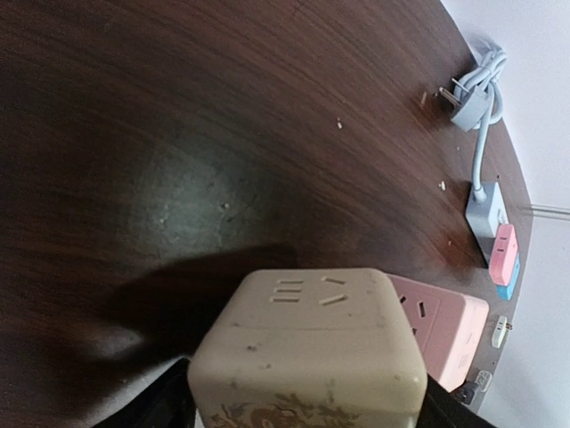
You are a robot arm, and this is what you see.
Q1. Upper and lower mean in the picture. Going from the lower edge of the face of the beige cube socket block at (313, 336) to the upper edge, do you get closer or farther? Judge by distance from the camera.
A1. Farther.

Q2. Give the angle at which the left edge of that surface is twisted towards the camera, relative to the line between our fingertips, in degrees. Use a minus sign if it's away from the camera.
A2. -3

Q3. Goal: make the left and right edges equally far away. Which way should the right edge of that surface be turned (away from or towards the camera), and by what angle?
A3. Turn it 3° away from the camera.

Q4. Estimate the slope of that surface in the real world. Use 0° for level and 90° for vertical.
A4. 86°.

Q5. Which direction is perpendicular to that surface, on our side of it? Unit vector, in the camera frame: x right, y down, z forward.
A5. (-0.07, -0.96, -0.26)

